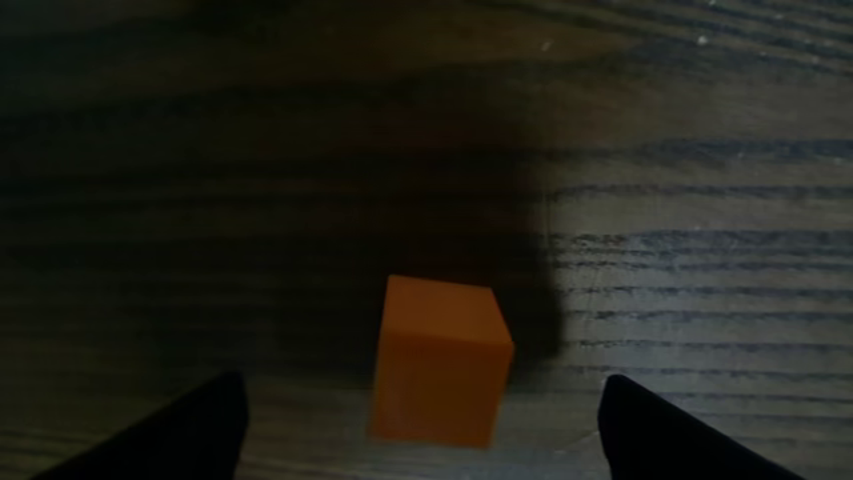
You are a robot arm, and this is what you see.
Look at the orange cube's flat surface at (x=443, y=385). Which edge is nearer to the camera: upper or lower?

Upper

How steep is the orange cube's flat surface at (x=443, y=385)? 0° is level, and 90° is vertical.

1°

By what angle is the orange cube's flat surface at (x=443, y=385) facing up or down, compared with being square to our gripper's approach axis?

Up by 10°

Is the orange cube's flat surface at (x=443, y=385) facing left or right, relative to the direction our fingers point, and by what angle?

Right by 5°

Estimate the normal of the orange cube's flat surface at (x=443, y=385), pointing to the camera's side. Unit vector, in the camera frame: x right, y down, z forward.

(0.05, 0.29, -0.96)

